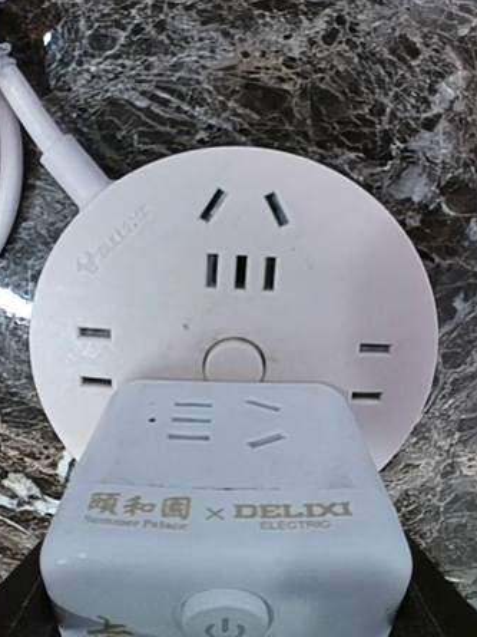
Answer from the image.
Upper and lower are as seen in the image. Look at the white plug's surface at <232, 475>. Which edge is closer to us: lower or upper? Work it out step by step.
Normal (right, down, forward): [0.05, -0.94, -0.33]
Result: lower
